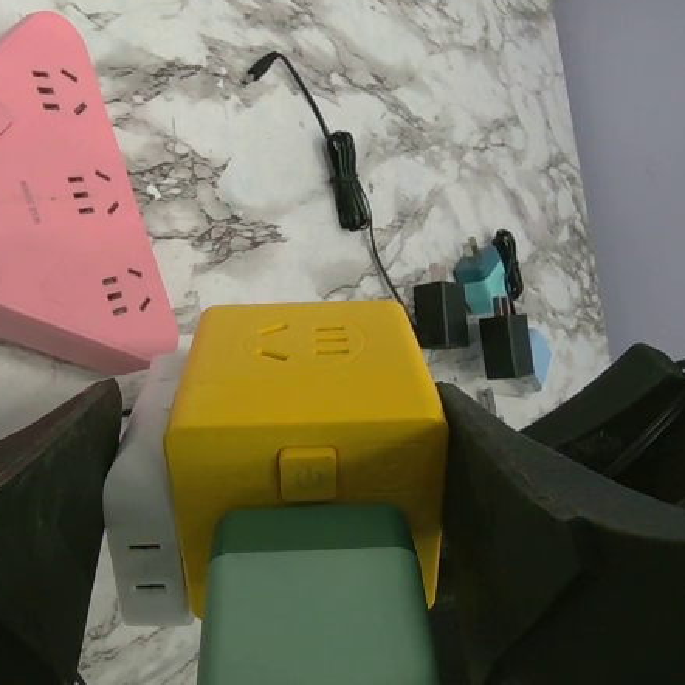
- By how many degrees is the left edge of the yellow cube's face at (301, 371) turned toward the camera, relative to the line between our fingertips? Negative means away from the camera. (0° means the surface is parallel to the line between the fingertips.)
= 0
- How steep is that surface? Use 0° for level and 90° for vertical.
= 62°
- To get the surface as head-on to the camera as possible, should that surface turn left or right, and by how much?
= 0°
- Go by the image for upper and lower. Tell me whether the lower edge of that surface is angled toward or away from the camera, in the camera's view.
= Toward the camera
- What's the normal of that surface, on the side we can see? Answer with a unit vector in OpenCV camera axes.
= (0.03, -0.84, -0.55)
